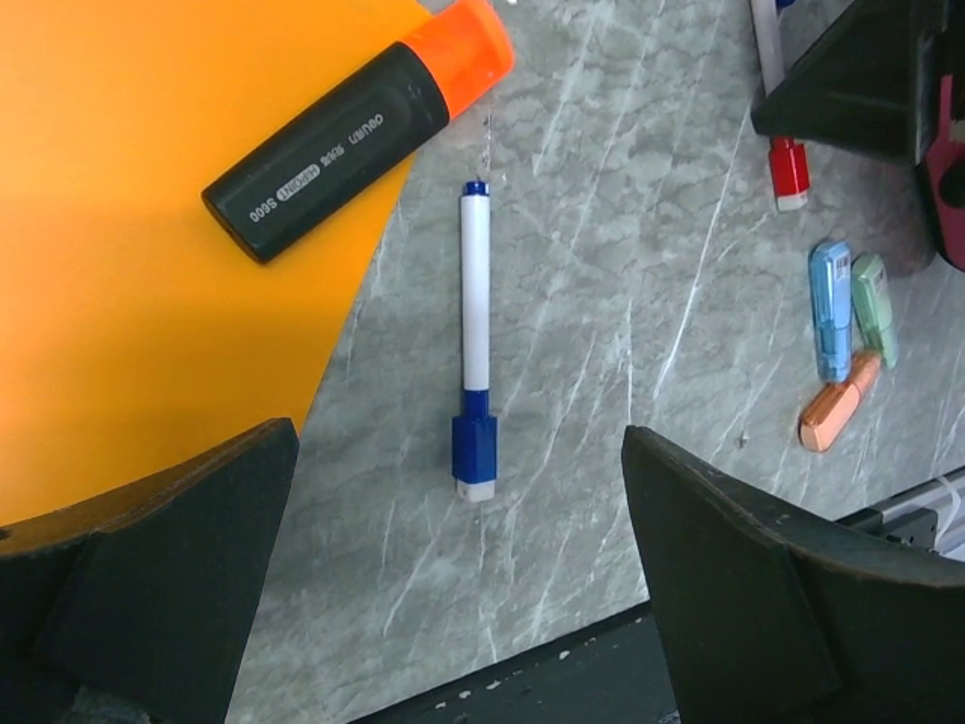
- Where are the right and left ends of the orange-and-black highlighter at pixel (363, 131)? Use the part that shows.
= (500, 20) and (232, 237)
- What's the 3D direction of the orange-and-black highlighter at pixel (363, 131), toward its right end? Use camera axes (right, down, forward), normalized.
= x=0.66, y=-0.69, z=0.28
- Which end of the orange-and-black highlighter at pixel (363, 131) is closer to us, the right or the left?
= Left
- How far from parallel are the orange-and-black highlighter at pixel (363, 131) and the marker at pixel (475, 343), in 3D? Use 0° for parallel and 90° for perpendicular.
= 48°
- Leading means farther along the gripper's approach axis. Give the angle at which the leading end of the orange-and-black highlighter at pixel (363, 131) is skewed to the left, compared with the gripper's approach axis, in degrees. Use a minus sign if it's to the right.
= -42
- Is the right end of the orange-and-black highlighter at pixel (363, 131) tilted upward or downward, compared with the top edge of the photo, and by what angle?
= 39° up
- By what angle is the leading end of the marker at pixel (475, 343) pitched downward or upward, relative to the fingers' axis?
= 46° up
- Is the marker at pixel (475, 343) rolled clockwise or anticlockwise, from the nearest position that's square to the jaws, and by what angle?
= 0°
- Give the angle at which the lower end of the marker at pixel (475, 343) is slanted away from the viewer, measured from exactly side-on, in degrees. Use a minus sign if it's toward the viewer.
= 5
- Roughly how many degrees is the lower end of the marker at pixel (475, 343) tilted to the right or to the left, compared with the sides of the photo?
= 0°
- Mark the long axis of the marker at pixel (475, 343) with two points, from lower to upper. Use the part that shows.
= (474, 501) and (476, 181)
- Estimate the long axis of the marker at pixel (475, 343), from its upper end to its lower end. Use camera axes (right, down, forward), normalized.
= x=-0.01, y=0.99, z=0.11
